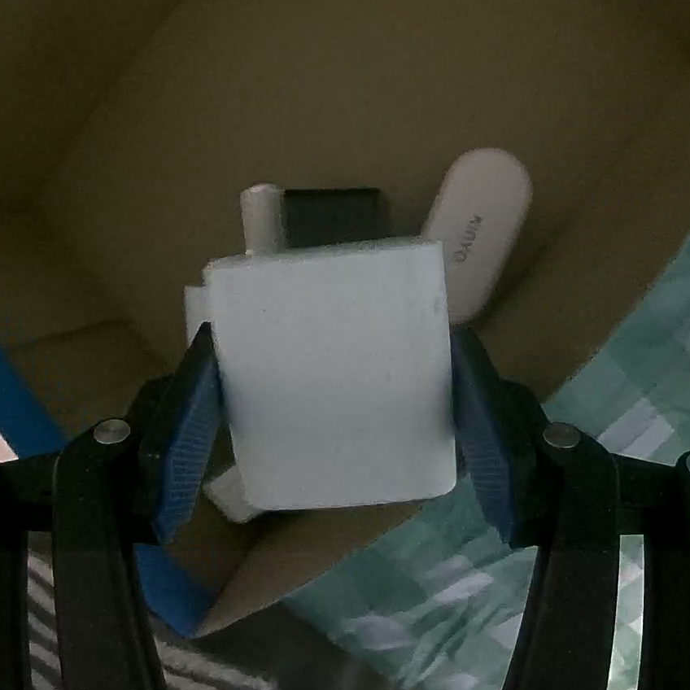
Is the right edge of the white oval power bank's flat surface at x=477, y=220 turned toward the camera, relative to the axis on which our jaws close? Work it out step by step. Normal (right, down, forward): (-0.21, 0.18, -0.96)
Line between the fingertips: (1.00, 0.00, 0.03)
Result: Yes
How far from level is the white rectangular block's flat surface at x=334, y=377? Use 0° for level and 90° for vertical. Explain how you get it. Normal (right, down, forward): (-0.05, 0.23, -0.97)
Up: (-0.19, 0.24, -0.95)
Result: 9 degrees
